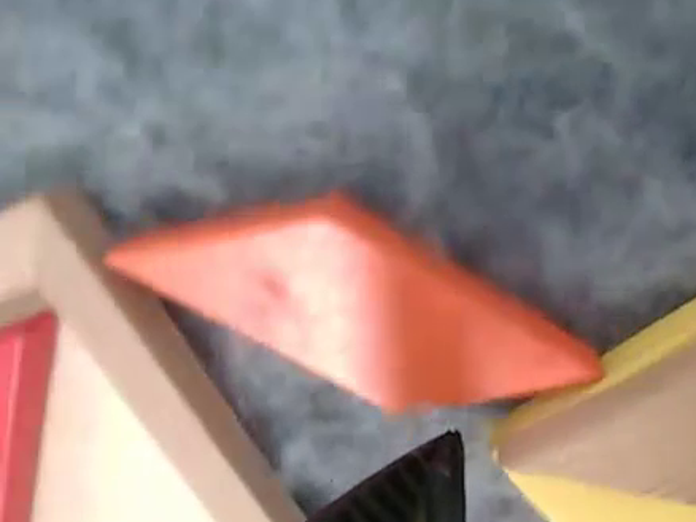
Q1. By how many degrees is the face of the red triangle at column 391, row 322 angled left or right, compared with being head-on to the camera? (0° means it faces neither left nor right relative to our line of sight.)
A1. Left by 8 degrees.

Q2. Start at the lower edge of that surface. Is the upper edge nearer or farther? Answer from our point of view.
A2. Nearer.

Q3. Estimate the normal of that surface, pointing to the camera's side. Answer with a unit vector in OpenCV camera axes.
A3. [-0.18, 0.37, -0.91]

